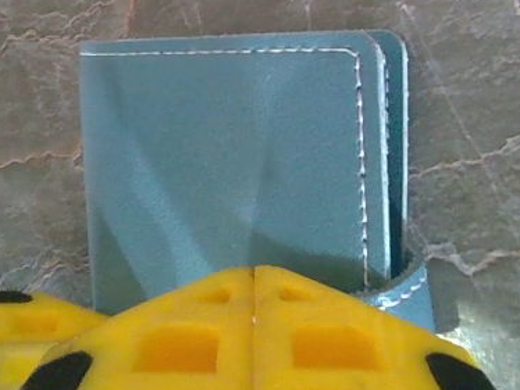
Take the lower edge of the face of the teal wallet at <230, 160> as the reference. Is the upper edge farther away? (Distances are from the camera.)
no
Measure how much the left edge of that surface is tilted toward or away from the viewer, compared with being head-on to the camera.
away by 35°
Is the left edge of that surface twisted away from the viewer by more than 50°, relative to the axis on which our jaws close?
no
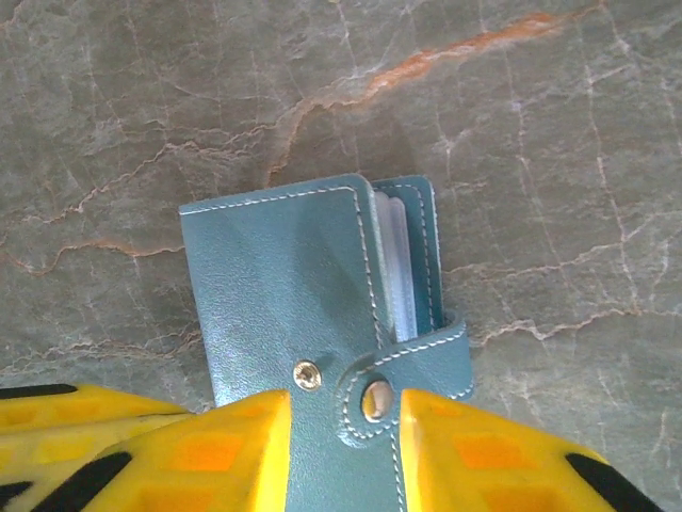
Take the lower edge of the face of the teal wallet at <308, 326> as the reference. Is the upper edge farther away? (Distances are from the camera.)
no
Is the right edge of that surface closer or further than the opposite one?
closer
